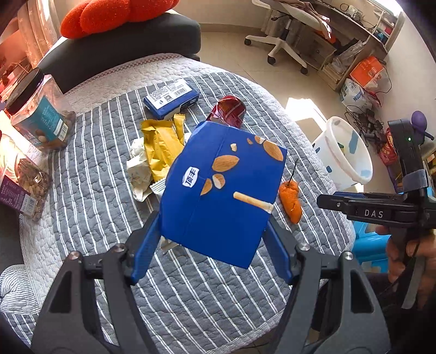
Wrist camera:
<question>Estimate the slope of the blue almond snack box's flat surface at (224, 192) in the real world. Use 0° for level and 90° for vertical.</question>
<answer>16°</answer>
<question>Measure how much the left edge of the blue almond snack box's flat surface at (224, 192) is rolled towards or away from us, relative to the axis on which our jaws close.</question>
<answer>away from us by 3°</answer>
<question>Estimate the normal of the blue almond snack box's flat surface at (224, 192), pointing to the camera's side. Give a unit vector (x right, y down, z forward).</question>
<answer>x=0.00, y=-0.17, z=-0.99</answer>
